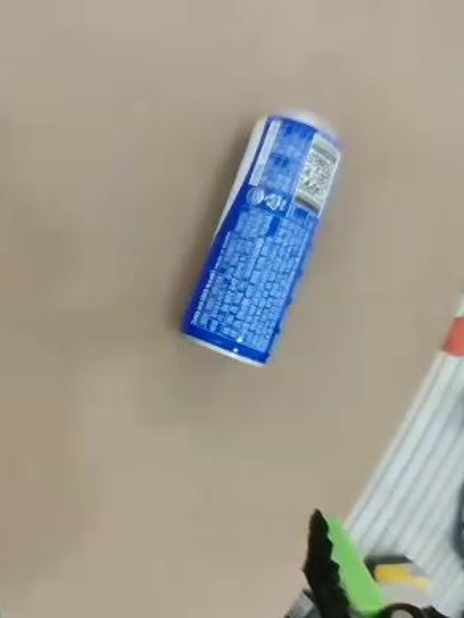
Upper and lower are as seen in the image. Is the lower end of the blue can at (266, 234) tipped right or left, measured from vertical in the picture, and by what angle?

Left by 20°

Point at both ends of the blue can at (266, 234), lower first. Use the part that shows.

(222, 353) and (308, 113)

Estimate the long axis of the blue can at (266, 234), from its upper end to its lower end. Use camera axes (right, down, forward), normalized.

[-0.35, 0.93, -0.07]

